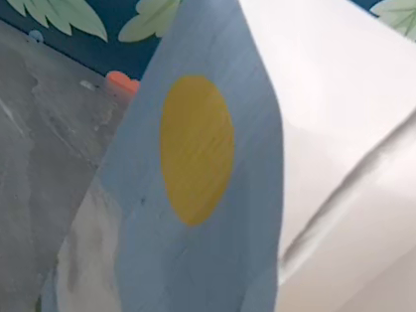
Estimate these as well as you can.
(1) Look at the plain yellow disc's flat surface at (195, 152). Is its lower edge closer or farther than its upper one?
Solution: Closer.
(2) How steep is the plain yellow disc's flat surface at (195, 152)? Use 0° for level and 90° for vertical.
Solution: 85 degrees.
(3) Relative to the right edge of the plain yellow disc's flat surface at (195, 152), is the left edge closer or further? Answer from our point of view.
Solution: Further.
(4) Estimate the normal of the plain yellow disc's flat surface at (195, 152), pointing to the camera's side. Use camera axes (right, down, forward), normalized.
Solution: [-0.86, -0.29, -0.42]
